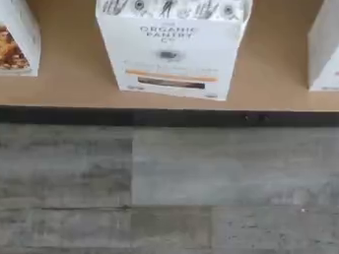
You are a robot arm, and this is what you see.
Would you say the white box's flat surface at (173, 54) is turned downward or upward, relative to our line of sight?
Downward
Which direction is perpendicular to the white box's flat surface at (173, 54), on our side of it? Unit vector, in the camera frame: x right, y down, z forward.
(-0.09, 0.95, -0.29)
